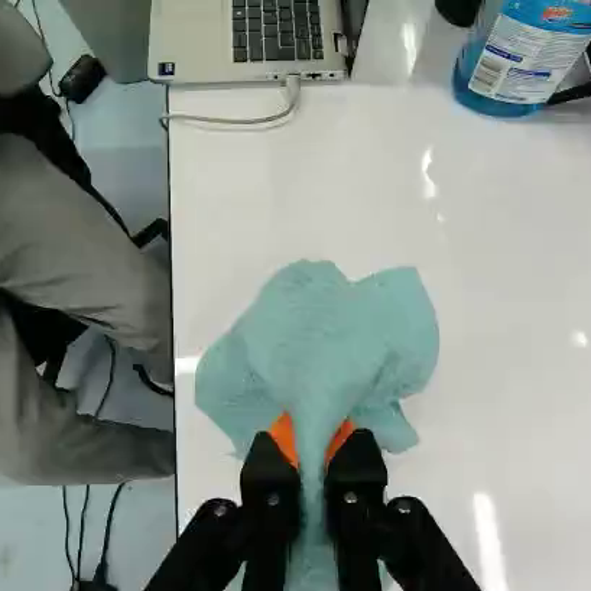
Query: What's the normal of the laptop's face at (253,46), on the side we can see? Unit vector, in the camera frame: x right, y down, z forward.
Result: x=-0.01, y=-0.33, z=-0.95
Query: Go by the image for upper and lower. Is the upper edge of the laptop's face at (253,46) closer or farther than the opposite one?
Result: Farther
